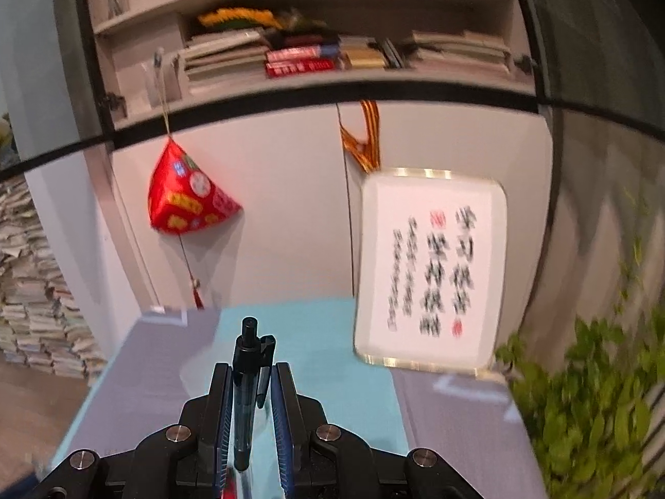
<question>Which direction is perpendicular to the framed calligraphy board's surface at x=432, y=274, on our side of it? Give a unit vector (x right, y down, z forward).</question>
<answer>x=-0.24, y=0.02, z=-0.97</answer>
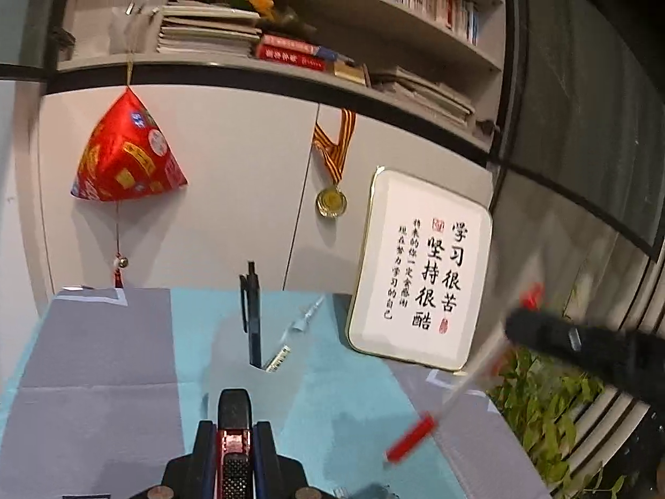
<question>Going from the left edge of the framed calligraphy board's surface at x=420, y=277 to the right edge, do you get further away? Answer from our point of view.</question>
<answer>Yes</answer>
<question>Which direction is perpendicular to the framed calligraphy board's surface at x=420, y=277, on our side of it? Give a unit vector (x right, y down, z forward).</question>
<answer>x=0.20, y=-0.08, z=-0.98</answer>
